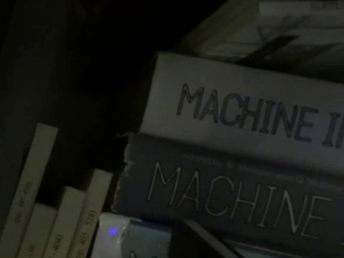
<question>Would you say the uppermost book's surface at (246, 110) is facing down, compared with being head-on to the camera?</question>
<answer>No</answer>
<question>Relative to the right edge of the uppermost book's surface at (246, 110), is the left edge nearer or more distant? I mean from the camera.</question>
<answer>Nearer</answer>
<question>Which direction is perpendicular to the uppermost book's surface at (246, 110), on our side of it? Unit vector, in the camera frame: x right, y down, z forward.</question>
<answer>x=0.35, y=-0.18, z=-0.92</answer>
